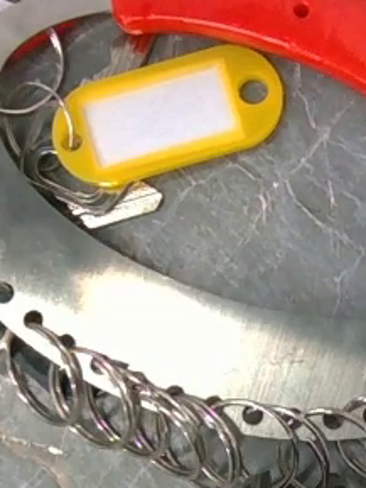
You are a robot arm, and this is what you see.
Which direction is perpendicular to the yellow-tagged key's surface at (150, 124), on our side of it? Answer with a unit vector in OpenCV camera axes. [-0.17, -0.20, -0.97]
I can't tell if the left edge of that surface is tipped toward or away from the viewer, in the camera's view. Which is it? away from the viewer
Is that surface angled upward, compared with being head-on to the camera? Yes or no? yes
